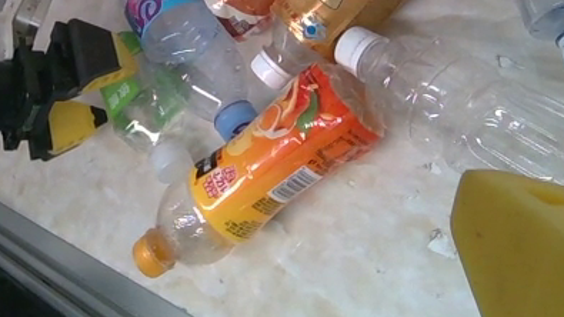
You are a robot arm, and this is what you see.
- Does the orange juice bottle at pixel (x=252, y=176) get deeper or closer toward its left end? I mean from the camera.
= deeper
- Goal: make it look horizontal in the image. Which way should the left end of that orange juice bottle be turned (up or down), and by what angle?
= turn it 39° up
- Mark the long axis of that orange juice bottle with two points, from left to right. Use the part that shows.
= (x=138, y=267) and (x=362, y=88)
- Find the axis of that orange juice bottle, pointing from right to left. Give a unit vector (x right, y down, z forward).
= [-0.72, 0.57, 0.40]
